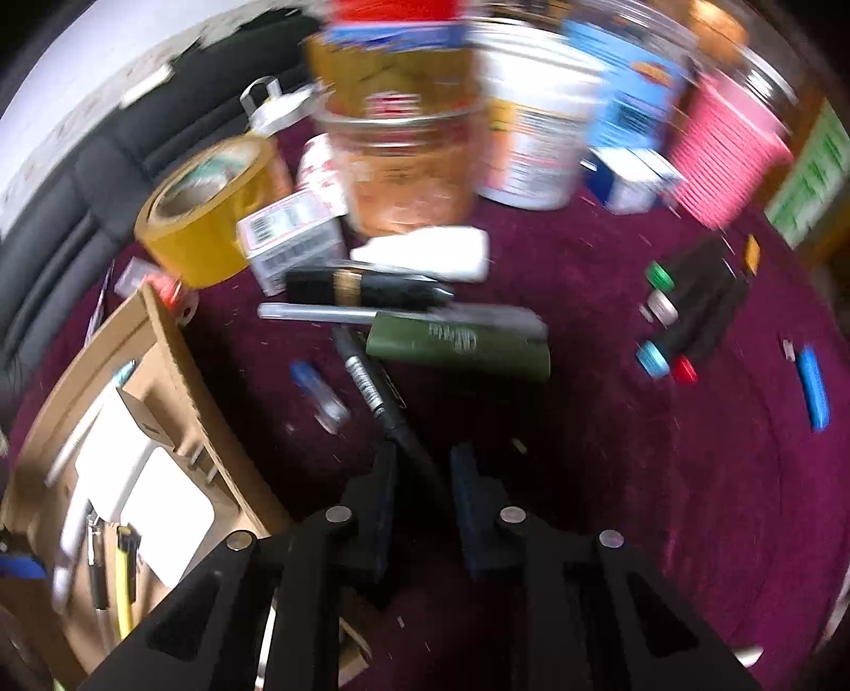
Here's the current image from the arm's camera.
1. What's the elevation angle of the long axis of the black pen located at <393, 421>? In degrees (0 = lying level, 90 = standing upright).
2 deg
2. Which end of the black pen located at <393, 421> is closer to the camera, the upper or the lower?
the lower end
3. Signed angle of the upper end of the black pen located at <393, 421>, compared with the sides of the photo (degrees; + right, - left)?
-32
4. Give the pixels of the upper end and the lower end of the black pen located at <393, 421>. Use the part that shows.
<336, 326> and <454, 514>
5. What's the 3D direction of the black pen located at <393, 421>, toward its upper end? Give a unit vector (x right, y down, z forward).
[-0.54, -0.77, 0.34]
